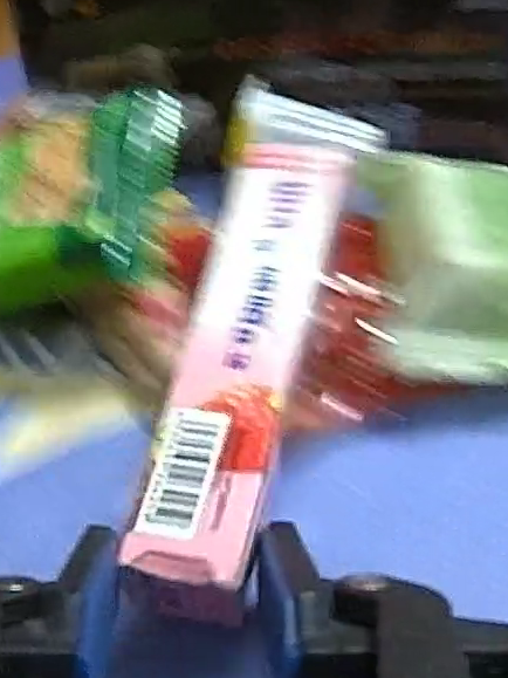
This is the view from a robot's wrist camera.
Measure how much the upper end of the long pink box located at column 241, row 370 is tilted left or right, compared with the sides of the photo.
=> 14° right
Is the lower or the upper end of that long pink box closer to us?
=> lower
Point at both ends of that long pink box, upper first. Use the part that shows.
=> column 299, row 123 and column 179, row 615
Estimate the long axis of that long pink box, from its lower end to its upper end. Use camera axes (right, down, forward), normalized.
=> (0.17, -0.70, 0.70)
